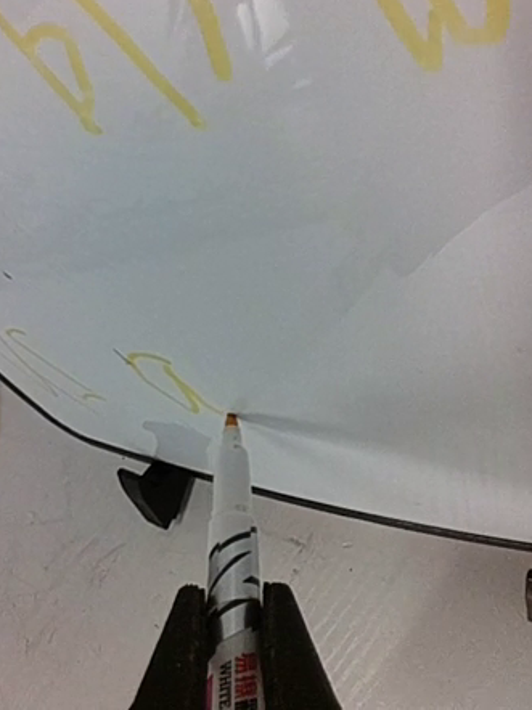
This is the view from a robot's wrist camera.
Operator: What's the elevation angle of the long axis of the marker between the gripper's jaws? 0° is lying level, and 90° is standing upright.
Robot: 31°.
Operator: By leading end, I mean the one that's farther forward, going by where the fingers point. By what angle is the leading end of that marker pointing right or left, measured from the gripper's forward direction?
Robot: 1° left.
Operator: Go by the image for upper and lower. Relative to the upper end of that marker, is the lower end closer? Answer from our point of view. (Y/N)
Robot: Y
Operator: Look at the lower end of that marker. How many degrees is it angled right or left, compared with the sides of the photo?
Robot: 1° right.
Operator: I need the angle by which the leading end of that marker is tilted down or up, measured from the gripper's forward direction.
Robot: 2° down.
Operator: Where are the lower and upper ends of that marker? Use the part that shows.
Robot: (234, 709) and (230, 415)
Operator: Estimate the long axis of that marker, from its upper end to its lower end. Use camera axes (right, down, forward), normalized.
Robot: [0.06, 0.46, -0.88]
